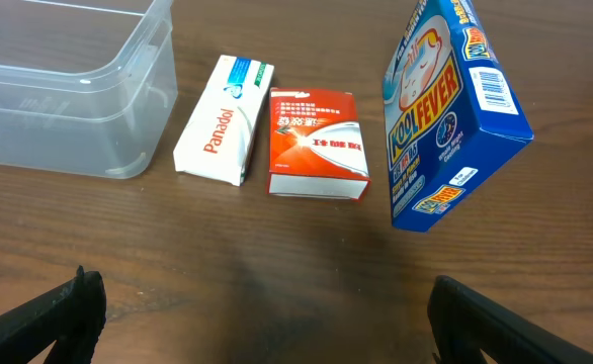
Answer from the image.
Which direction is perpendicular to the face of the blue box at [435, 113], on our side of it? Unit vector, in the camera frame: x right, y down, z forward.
x=-0.98, y=-0.20, z=-0.10
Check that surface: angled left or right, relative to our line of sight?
Left
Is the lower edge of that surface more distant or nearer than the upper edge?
Nearer
